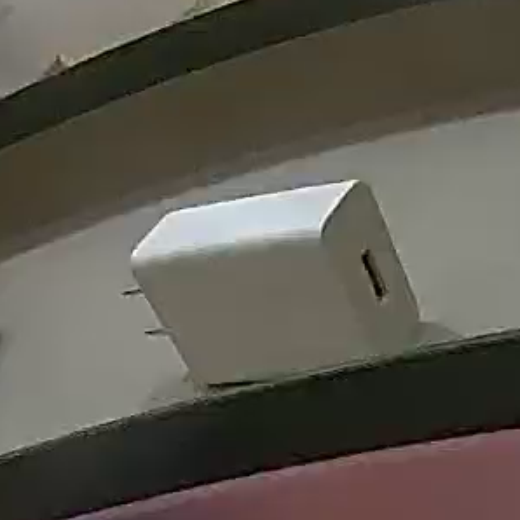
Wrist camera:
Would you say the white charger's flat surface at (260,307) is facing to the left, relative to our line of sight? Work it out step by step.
Normal (right, down, forward): (-0.41, 0.56, -0.72)
Result: yes
